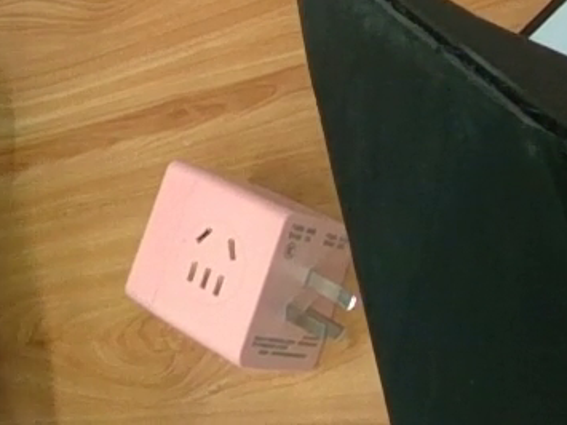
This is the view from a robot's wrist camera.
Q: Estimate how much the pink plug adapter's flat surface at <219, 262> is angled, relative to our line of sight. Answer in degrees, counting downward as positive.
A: -5
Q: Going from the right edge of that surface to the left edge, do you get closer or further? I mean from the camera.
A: further
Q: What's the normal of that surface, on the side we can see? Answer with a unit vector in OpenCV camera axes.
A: x=-0.49, y=-0.11, z=-0.87
